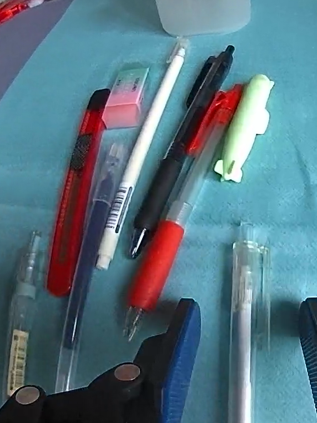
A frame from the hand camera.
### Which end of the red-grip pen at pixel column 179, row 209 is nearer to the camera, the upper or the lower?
lower

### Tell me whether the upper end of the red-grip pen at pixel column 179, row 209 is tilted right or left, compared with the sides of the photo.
right

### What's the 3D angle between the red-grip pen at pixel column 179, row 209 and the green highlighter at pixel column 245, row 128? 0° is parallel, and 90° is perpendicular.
4 degrees

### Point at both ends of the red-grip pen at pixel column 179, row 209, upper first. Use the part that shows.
column 235, row 82 and column 130, row 339

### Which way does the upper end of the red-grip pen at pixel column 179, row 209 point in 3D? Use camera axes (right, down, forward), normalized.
(0.37, -0.84, 0.39)

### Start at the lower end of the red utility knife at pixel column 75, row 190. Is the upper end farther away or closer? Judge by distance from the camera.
farther away

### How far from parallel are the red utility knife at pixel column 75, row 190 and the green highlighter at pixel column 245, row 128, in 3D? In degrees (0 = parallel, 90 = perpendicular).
19 degrees

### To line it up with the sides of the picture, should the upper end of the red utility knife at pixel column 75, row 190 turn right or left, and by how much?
turn it 12 degrees left

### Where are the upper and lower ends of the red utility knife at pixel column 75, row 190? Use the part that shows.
column 103, row 87 and column 58, row 296

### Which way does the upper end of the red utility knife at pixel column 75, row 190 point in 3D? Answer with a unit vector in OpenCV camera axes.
(0.07, -0.89, 0.45)

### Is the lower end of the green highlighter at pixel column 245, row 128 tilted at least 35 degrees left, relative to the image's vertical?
no

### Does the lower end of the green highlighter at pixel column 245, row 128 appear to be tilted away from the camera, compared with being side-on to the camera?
no

